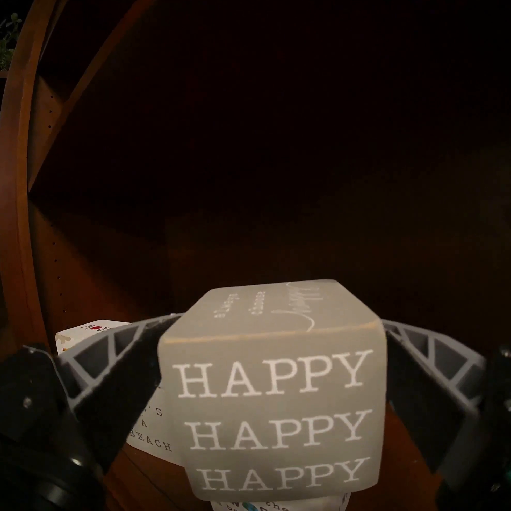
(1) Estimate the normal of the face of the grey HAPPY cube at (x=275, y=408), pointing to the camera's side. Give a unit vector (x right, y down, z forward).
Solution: [-0.07, 0.06, -1.00]
